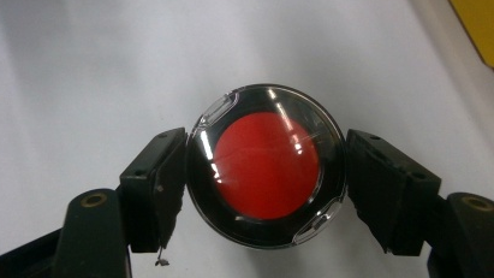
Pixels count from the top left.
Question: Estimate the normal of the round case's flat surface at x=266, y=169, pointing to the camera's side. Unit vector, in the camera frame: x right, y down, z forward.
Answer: x=-0.02, y=-0.11, z=-0.99

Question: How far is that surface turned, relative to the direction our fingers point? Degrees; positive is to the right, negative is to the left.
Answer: -4

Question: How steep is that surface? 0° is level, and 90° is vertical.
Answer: 3 deg

